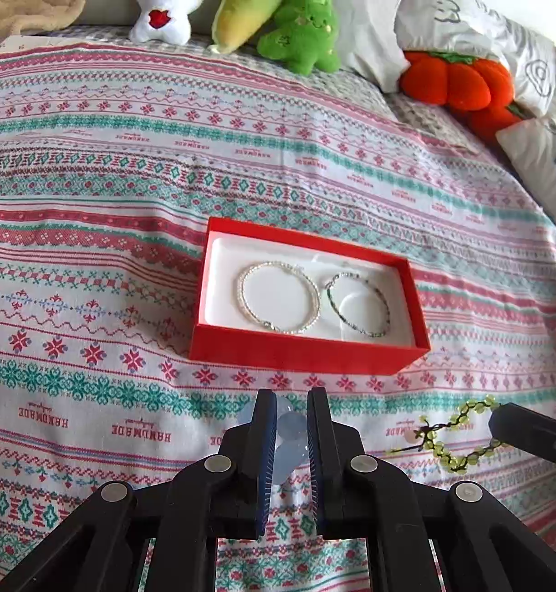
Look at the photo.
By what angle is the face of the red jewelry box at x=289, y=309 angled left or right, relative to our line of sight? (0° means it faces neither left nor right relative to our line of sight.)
21° right
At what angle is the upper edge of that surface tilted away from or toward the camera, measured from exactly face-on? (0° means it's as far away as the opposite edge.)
25° away
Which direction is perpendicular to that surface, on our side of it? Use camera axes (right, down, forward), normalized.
(0.29, -0.43, -0.85)
